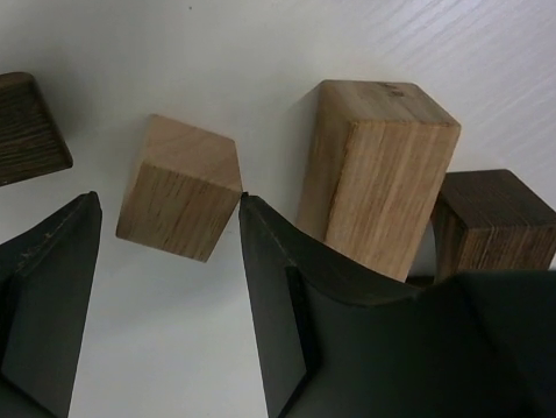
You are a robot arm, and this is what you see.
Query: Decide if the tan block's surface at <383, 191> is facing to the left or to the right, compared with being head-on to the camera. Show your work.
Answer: Normal (right, down, forward): x=0.12, y=0.60, z=-0.79
Result: right
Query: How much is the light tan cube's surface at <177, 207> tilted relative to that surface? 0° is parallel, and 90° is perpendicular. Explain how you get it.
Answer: Normal (right, down, forward): x=0.13, y=0.58, z=-0.80
Other normal: x=0.12, y=0.60, z=-0.79
Result: 1°
